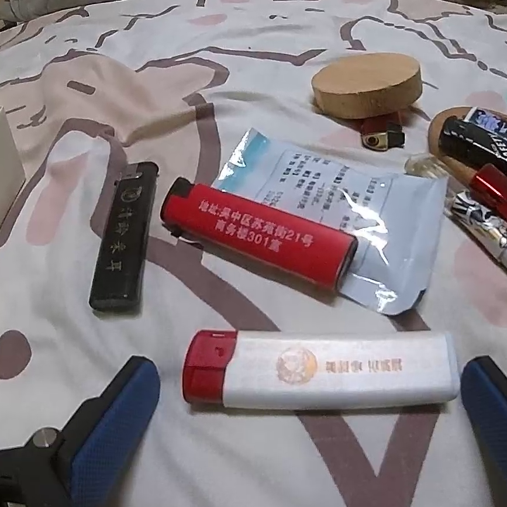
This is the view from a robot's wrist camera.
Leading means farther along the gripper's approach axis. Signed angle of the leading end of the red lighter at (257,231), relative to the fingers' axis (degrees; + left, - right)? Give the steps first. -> Ends: left (164,197); right (350,267)
Axis, right to left (right, down, forward): x=-0.83, y=-0.34, z=0.45
Fingers: x=0.13, y=-0.25, z=0.96
Result: 65
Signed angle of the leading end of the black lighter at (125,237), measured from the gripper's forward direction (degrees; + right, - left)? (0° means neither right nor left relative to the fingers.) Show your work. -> Ends: upper (145,160); lower (111,315)
Axis, lower to upper (right, down, forward): x=-0.07, y=-0.77, z=0.64
Fingers: x=0.13, y=-0.25, z=0.96
Result: -11
